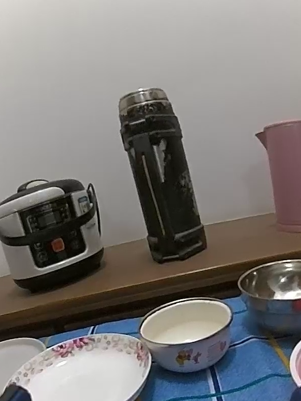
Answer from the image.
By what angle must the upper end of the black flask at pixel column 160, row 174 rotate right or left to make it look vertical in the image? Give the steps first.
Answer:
Ends: upper column 140, row 89; lower column 177, row 260
Result: turn it 12° right
